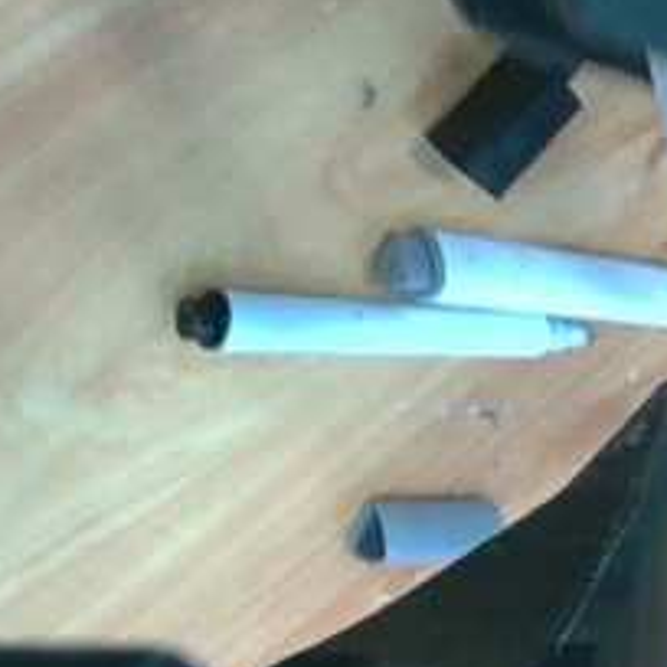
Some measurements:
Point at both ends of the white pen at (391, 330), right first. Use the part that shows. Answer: (590, 341) and (177, 319)
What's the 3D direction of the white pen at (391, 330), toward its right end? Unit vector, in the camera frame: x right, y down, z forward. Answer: (0.83, 0.05, 0.56)
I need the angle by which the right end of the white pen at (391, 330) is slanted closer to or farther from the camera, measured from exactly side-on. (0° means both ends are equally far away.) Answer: Farther by 37 deg
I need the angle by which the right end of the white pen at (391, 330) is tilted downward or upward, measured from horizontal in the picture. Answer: Down by 3 deg
